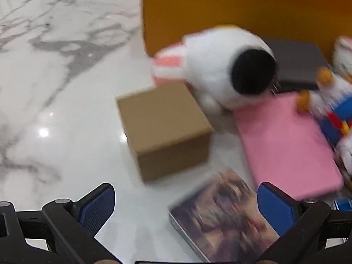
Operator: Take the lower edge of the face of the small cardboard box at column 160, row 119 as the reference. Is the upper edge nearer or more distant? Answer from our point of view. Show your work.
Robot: Normal (right, down, forward): x=-0.04, y=-0.58, z=-0.81
Result: More distant.
